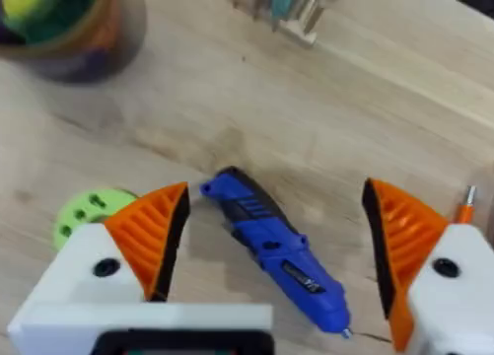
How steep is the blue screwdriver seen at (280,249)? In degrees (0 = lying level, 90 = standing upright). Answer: 5 degrees
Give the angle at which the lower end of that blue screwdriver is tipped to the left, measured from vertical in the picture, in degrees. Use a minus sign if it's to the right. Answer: -38
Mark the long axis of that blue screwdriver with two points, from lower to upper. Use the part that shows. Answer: (349,336) and (218,171)
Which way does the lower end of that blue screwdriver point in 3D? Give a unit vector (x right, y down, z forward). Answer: [0.62, 0.78, -0.04]
